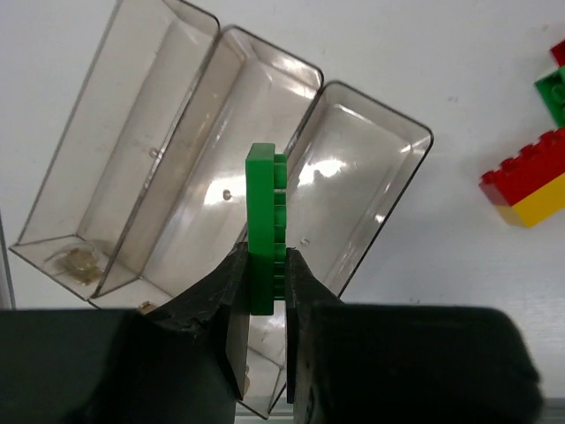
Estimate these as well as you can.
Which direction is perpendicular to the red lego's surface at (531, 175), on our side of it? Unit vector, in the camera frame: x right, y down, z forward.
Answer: (-0.20, 0.03, -0.98)
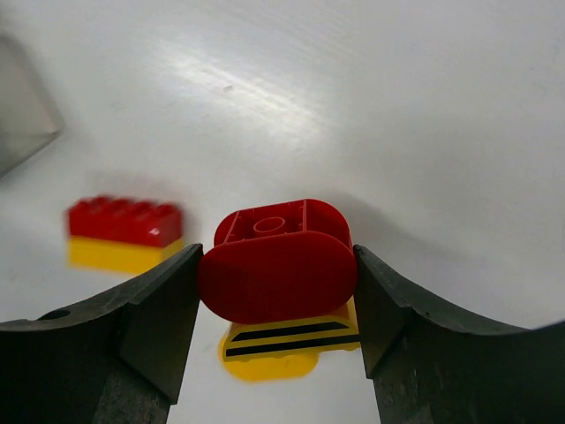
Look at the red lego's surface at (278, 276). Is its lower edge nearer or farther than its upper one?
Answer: farther
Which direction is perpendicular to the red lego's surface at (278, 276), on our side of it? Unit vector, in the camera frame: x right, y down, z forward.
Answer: (-0.09, 0.31, -0.95)
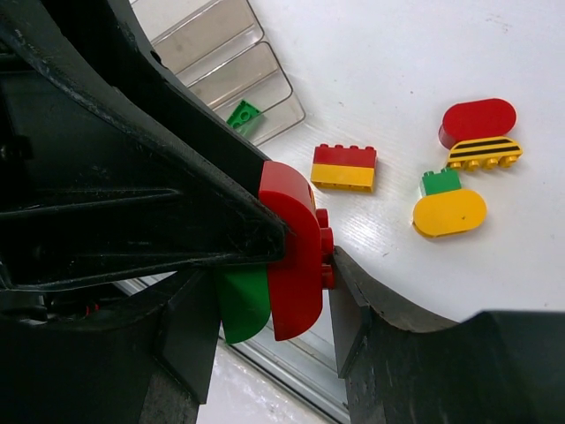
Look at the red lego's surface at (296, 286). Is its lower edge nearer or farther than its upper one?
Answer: farther
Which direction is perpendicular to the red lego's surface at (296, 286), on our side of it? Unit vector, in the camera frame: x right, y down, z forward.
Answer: (0.05, 0.41, -0.91)
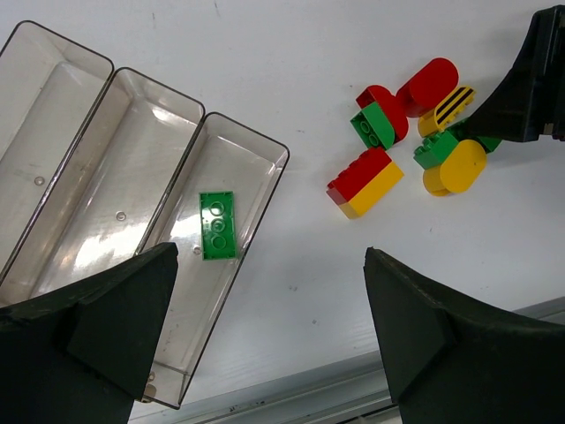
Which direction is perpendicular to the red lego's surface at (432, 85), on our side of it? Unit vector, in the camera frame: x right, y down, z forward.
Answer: (0.17, -0.08, -0.98)
